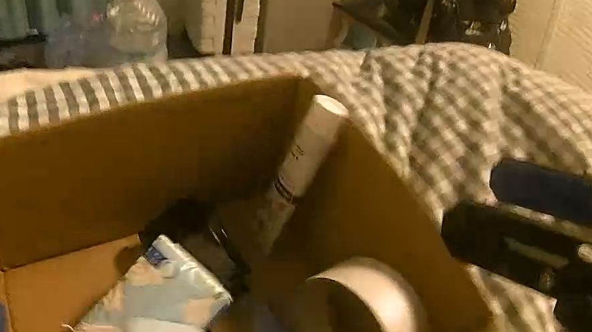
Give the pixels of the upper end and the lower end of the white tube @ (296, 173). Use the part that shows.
(333, 98) and (255, 246)

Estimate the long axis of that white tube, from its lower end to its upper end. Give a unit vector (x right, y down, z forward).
(0.41, -0.75, -0.53)

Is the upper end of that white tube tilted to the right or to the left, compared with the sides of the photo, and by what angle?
Right by 28 deg

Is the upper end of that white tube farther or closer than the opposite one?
Closer

